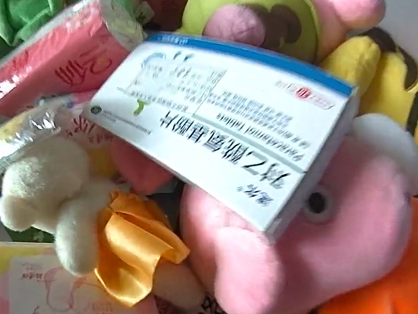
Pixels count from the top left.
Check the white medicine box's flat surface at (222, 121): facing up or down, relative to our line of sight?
Up.
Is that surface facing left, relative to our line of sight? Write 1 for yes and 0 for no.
1
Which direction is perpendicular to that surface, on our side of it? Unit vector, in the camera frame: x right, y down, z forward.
x=-0.33, y=-0.50, z=-0.80
